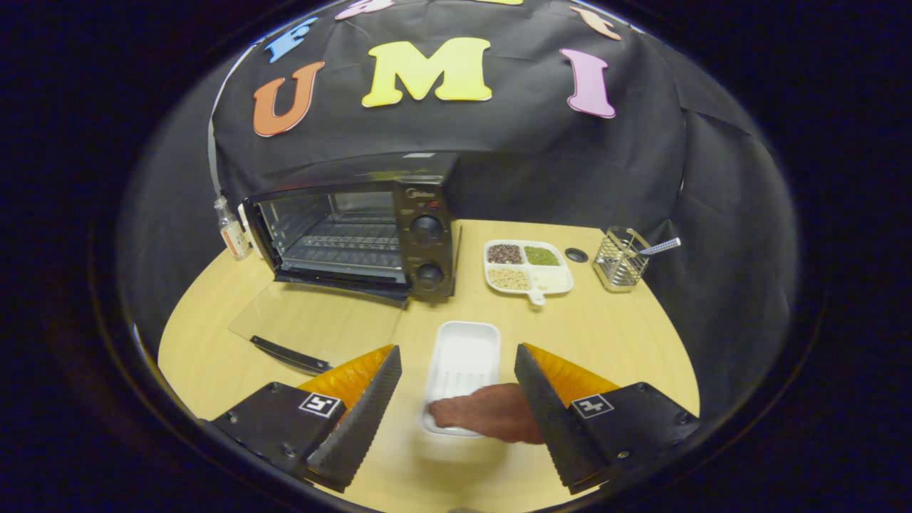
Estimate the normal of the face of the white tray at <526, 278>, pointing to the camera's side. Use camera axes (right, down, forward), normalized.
(0.02, -0.79, -0.61)
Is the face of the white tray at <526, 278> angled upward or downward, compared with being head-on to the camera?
Upward.
